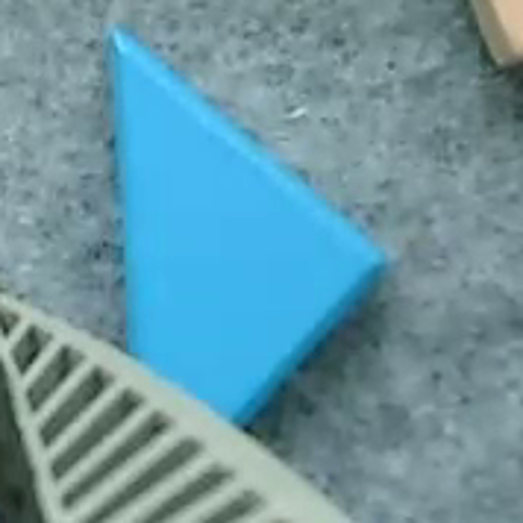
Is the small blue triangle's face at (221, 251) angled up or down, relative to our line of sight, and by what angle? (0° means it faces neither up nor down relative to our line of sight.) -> 0°
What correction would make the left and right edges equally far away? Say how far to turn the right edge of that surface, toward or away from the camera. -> turn it 2° away from the camera
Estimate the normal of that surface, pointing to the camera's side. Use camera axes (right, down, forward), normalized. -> (-0.01, 0.00, -1.00)
